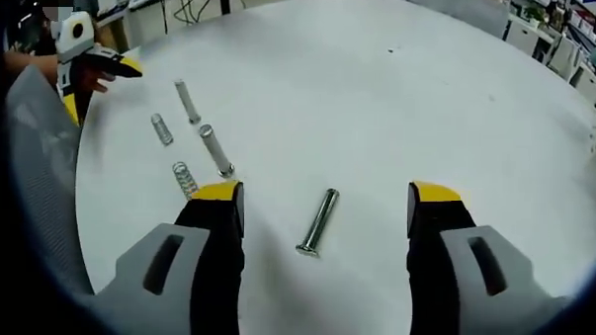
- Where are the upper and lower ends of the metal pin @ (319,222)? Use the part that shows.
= (334,189) and (304,254)
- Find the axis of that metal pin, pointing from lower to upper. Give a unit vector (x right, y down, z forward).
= (0.43, -0.77, 0.47)
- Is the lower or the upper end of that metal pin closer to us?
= The lower end
